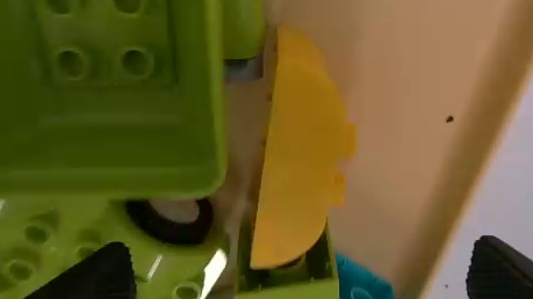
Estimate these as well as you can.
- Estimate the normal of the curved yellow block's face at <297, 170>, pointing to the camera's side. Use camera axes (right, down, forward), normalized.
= [0.00, 0.46, -0.89]
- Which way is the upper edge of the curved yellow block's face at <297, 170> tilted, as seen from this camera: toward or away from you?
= toward me
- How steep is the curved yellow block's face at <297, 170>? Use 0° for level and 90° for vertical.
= 2°
